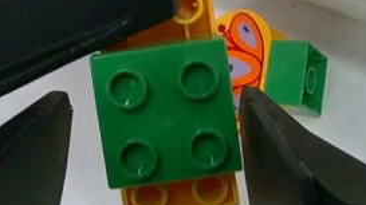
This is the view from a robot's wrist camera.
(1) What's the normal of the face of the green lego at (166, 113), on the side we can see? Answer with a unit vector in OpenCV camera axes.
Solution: x=0.00, y=0.17, z=-0.99
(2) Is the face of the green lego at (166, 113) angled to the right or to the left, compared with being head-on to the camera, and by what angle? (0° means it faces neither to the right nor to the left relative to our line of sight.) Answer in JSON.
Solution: {"direction": "left", "degrees": 2}
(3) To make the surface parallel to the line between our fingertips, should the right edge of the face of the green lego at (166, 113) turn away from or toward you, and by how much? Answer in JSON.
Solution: {"turn": "none", "degrees": 0}
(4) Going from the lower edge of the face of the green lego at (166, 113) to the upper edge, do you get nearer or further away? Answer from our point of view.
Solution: Nearer.
